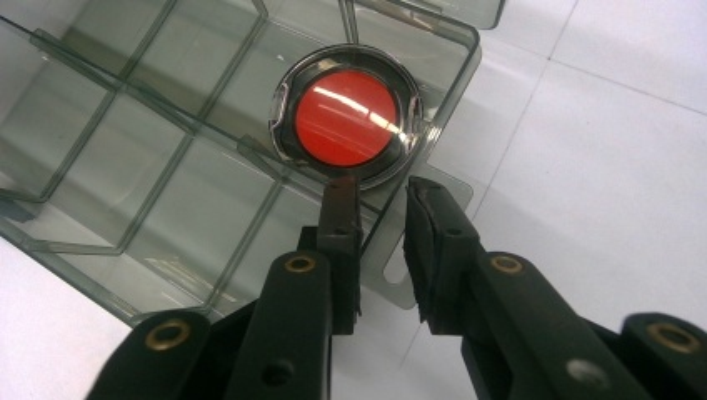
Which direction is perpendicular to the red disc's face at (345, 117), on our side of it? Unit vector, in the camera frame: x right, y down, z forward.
(-0.12, -0.18, -0.98)

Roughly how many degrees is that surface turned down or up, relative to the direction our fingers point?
up by 27°

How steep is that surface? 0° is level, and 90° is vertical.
1°

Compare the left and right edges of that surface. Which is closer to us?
the right edge

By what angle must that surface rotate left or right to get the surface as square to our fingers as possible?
turn it right by 8°

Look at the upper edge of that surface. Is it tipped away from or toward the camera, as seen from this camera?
away from the camera

